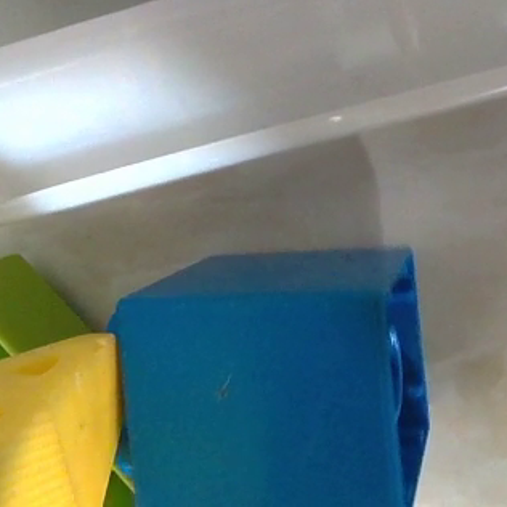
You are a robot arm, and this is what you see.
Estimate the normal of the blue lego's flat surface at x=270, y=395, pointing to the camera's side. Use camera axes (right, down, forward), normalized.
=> x=-0.34, y=0.22, z=-0.91
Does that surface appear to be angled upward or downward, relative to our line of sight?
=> down
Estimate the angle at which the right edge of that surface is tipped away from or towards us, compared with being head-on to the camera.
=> 20 deg towards
